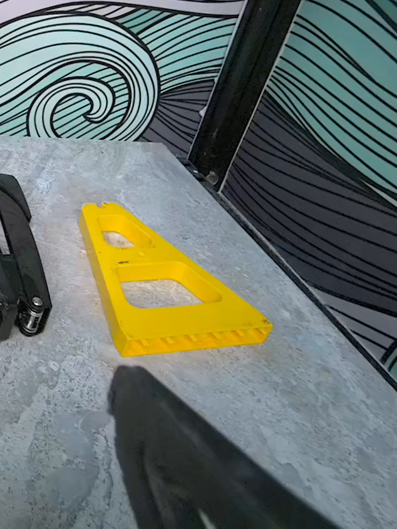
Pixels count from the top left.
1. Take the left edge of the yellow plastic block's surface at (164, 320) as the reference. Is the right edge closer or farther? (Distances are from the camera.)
Farther
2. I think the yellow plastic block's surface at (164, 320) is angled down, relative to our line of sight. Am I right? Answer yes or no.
No
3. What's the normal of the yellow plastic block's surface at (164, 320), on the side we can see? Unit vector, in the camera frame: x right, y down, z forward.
[0.37, -0.75, -0.55]
